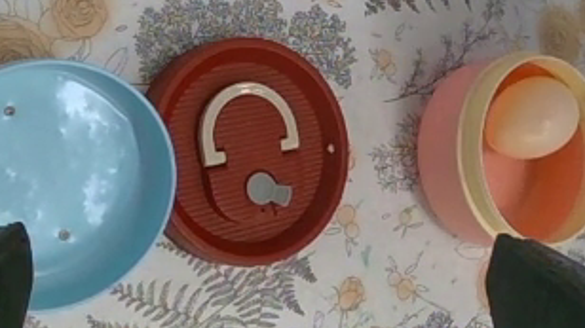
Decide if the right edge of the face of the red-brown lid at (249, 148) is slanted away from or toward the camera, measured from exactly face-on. away
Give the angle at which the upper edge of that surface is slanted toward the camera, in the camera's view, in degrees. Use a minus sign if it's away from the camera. -3
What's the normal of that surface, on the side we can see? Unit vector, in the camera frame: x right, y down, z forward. (0.59, -0.03, -0.81)
